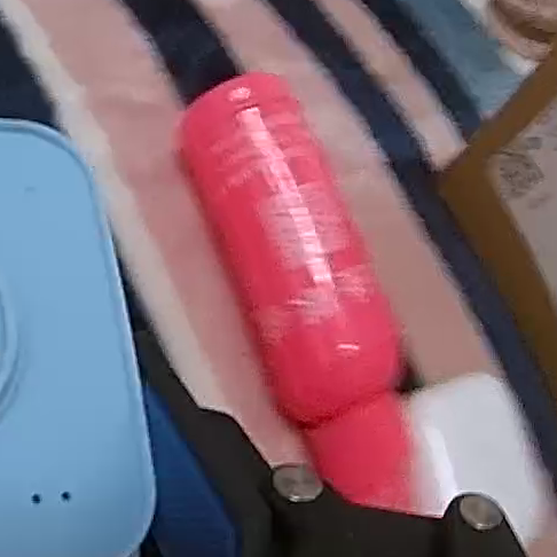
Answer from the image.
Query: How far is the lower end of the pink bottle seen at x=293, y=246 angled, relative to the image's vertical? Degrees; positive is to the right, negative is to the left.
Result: 19
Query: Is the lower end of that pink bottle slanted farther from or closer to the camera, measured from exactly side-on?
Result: Closer
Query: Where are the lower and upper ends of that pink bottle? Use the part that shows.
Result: x=344, y=416 and x=227, y=81
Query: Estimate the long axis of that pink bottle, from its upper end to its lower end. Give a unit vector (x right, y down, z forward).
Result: [0.34, 0.92, -0.22]
